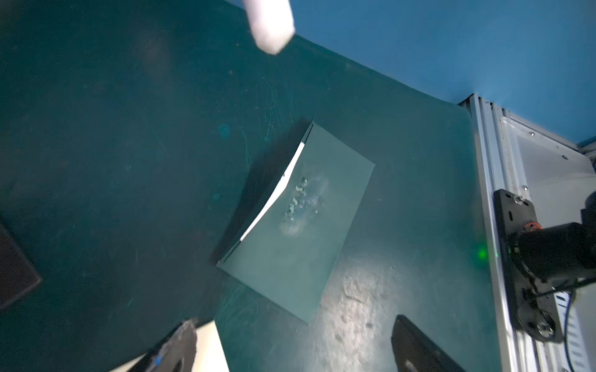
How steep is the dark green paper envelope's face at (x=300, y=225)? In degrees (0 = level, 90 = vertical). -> 0°.
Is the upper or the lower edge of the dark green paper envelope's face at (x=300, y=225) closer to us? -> Lower.
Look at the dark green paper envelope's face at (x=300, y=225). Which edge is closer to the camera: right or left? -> Left.
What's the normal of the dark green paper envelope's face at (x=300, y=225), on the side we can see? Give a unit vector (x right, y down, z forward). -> x=0.26, y=-0.41, z=-0.87
